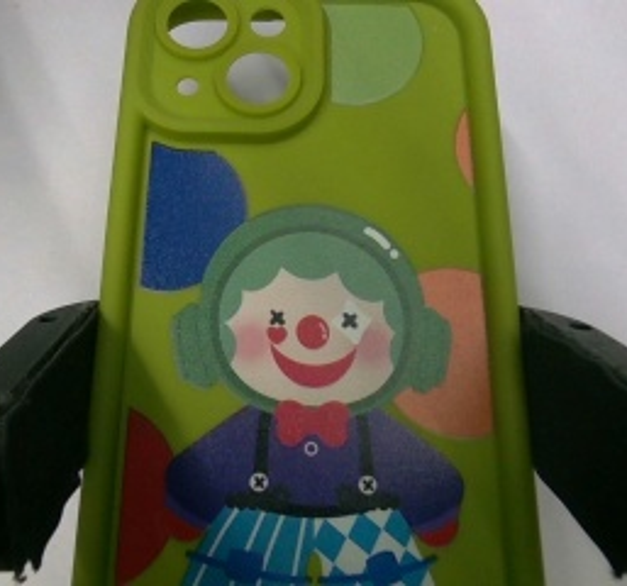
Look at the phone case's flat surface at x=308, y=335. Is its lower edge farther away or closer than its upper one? closer
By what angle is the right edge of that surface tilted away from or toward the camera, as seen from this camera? 5 deg away
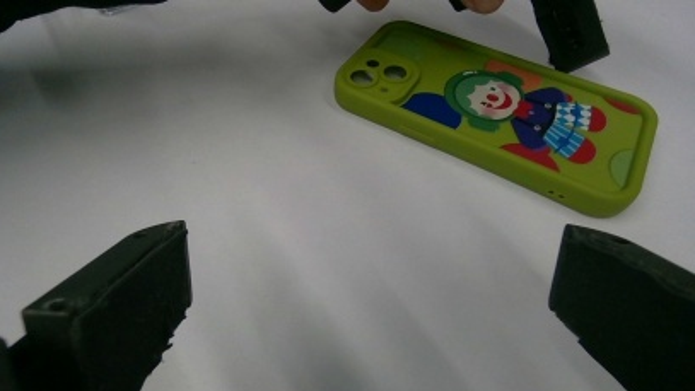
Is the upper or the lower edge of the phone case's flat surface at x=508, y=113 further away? upper
